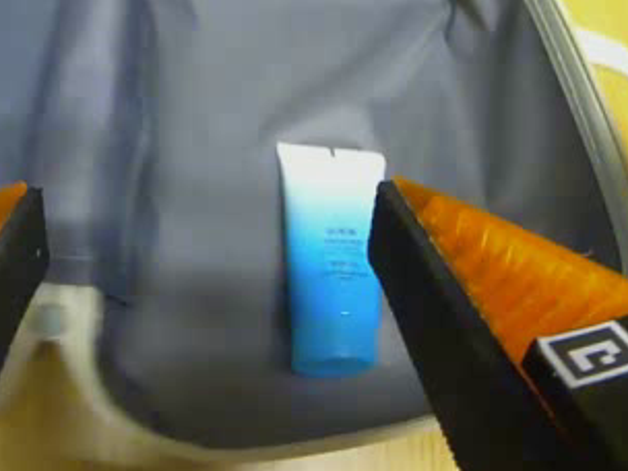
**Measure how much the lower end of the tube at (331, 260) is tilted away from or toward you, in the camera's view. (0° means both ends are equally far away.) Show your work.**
Ends: lower (335, 378); upper (323, 140)
Axis, upper to lower (right, down, forward): x=0.04, y=0.92, z=-0.39
Result: toward me by 21 deg

